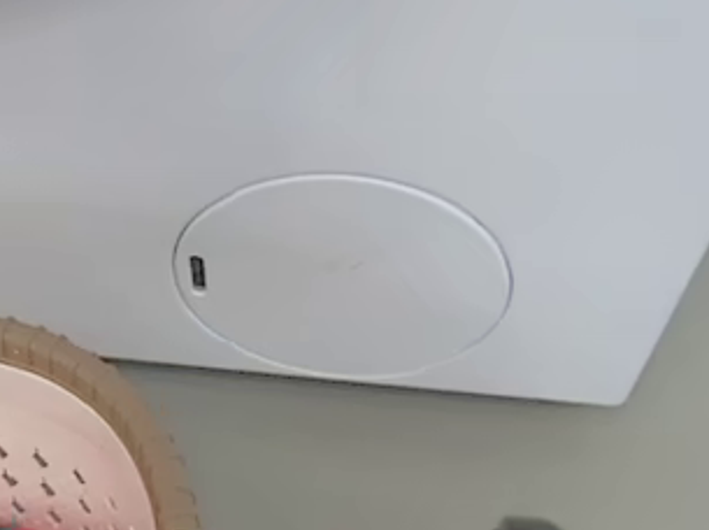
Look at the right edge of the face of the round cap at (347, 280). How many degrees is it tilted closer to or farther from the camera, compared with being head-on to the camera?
6° closer.
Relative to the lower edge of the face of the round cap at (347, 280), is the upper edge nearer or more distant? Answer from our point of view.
Nearer.
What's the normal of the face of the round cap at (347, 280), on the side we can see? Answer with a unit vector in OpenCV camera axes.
x=-0.06, y=0.80, z=-0.60
